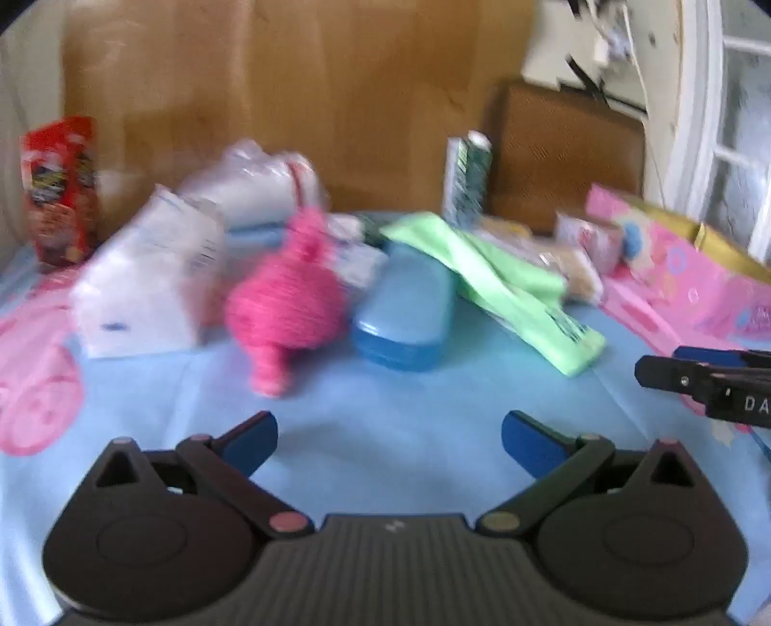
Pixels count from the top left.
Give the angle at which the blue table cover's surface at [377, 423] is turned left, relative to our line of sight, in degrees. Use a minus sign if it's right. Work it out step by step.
Normal (right, down, forward): [0.07, -0.84, -0.54]
Result: -4

